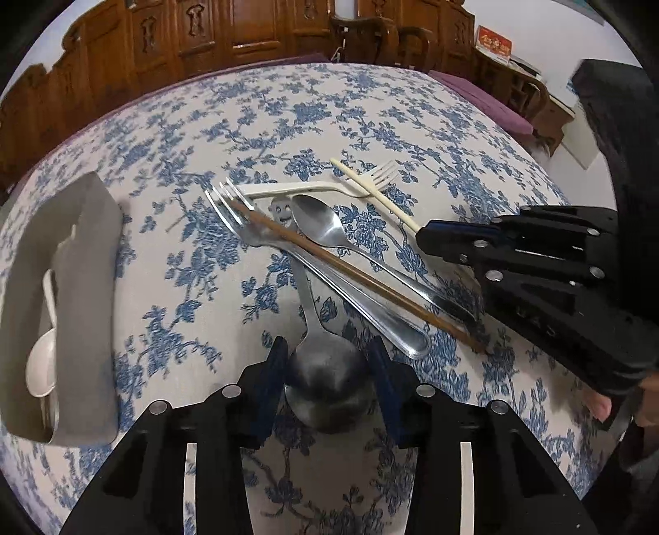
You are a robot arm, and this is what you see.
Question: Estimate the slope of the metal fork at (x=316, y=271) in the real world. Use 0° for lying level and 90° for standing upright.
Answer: 0 degrees.

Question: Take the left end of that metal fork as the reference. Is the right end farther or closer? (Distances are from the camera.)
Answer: Closer.

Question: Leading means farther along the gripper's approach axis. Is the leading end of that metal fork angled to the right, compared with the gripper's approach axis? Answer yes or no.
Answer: No.

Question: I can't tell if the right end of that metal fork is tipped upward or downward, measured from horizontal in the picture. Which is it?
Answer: Down.

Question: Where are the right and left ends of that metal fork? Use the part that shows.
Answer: (x=431, y=348) and (x=202, y=194)

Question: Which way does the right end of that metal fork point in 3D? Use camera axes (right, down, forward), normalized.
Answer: [0.81, 0.53, -0.26]

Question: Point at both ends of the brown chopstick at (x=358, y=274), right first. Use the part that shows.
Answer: (x=484, y=351) and (x=229, y=201)

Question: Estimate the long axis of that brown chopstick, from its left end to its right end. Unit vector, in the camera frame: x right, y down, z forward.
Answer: [0.85, 0.50, -0.18]

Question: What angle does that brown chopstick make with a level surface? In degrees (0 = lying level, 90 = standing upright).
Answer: 2 degrees.

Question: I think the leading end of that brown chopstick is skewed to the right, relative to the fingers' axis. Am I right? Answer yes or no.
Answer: No.

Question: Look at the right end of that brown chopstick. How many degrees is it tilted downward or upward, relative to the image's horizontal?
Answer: Down by 30 degrees.

